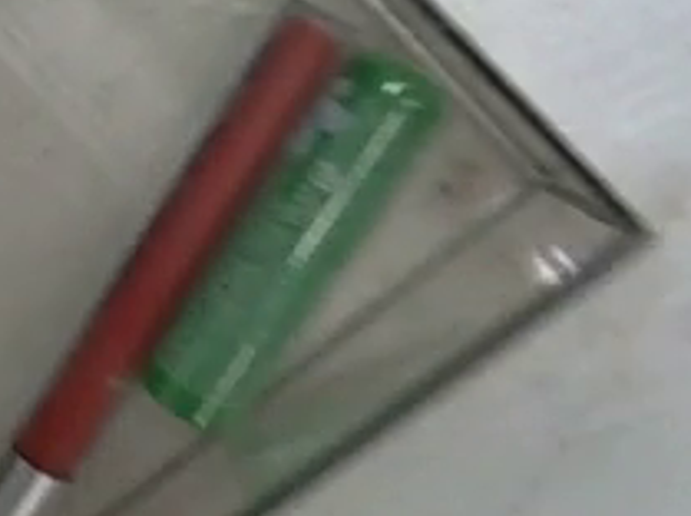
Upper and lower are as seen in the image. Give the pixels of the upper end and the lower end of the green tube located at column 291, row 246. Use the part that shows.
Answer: column 406, row 65 and column 181, row 417
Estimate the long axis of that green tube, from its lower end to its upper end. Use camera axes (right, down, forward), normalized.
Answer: (0.52, -0.84, -0.16)
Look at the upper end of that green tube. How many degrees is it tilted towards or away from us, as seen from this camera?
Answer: towards us by 10°
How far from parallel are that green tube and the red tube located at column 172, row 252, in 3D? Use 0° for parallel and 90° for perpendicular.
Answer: 2°
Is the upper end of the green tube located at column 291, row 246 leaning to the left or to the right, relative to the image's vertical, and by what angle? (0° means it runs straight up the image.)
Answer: to the right by 33°
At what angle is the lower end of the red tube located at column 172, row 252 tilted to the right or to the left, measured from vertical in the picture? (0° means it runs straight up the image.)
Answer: to the left by 33°
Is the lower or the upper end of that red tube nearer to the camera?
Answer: the upper end
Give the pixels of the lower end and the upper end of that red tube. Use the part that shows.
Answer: column 32, row 466 and column 320, row 26
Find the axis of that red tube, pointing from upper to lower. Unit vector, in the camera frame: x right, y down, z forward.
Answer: (-0.55, 0.82, 0.13)
